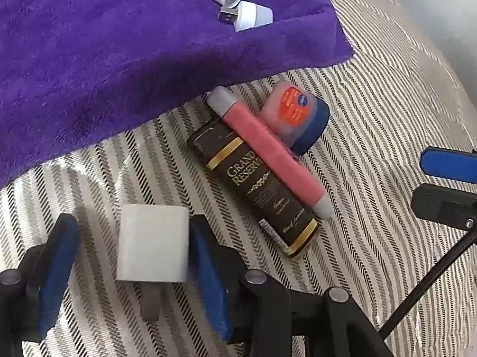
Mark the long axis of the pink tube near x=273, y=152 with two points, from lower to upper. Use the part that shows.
x=330, y=217 and x=211, y=91

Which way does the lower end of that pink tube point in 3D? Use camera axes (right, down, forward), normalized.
[0.69, 0.72, 0.02]

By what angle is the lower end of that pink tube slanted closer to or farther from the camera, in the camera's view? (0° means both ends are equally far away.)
Farther by 3°.

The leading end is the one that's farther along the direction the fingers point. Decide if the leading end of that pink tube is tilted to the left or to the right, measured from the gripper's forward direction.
Left.

